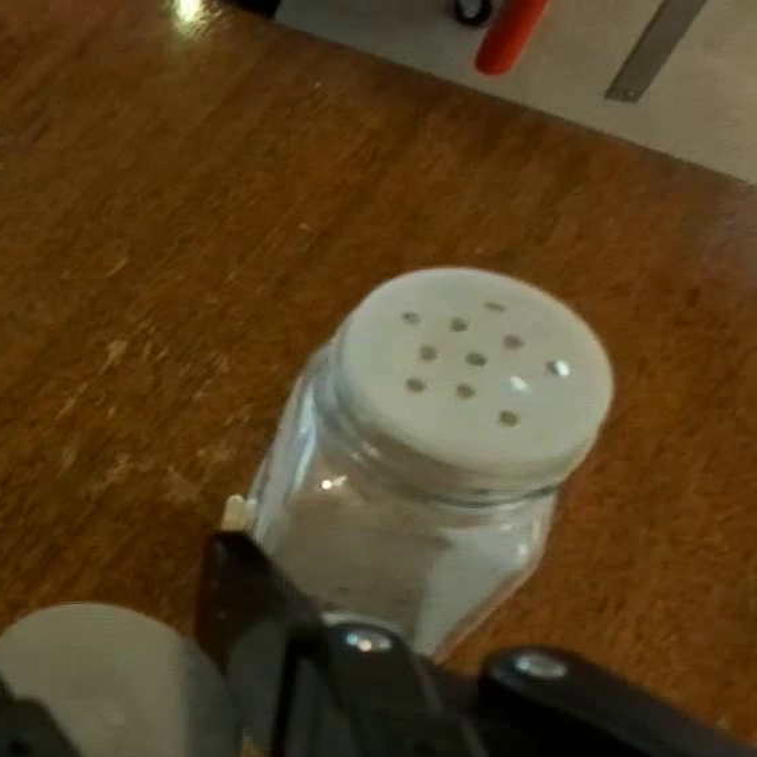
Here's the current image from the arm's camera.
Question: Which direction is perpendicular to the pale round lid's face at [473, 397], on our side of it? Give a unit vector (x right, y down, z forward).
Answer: (0.29, -0.58, -0.76)

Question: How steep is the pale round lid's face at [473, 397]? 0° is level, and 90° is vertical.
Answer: 2 degrees

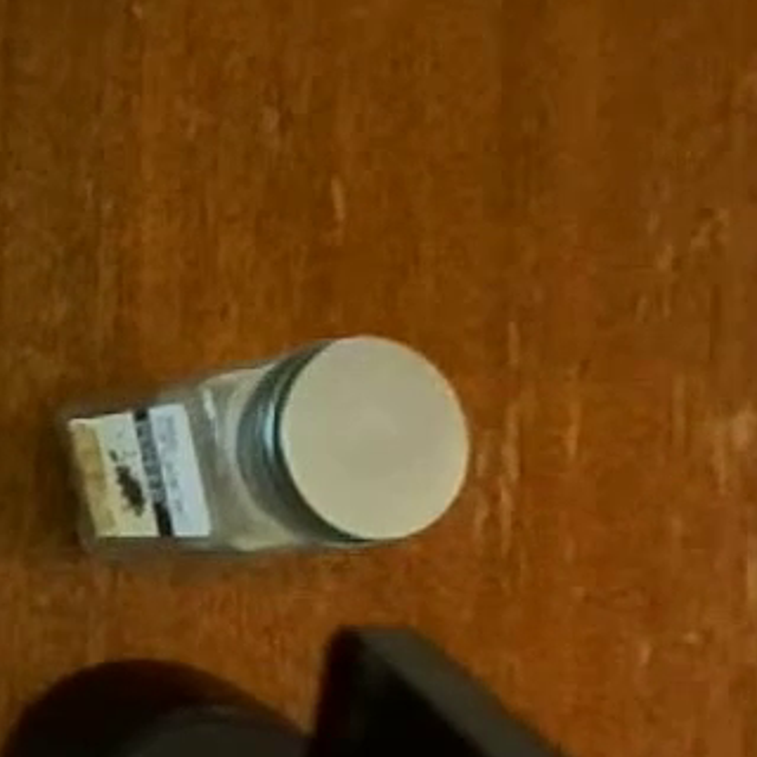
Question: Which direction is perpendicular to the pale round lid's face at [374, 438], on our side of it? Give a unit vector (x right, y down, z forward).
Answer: (0.60, -0.12, -0.79)

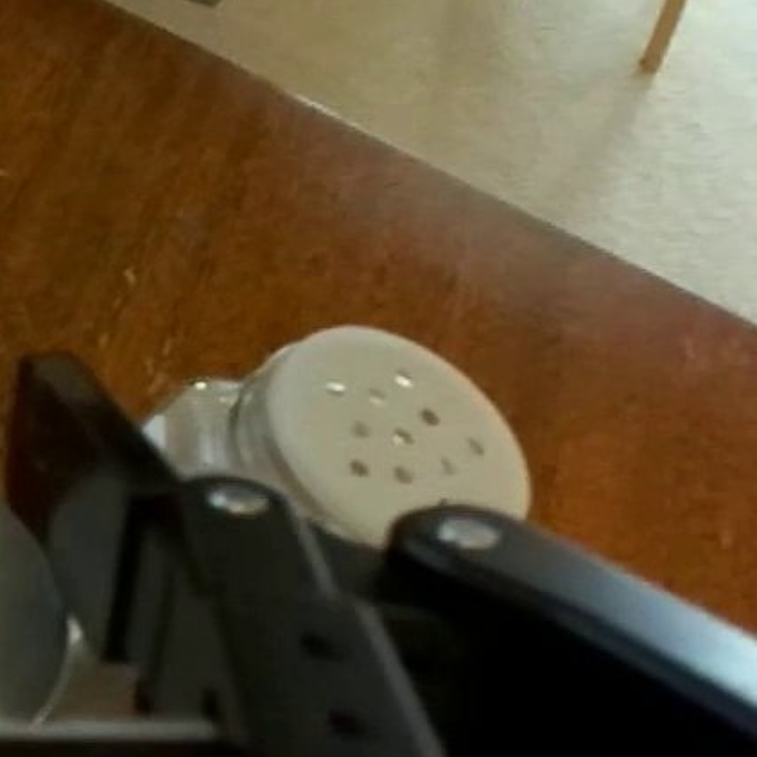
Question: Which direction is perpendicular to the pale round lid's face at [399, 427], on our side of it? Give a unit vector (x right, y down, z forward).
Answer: (0.57, -0.50, -0.65)

